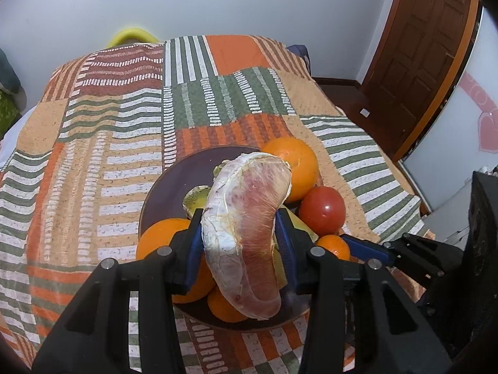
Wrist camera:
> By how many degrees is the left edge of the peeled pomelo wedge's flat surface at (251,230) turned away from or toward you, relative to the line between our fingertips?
toward me by 24 deg
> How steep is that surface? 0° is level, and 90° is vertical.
22 deg
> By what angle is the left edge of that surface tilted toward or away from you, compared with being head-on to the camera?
toward me by 27 deg
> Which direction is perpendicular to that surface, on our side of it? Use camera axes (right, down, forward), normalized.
(0.45, -0.26, -0.86)
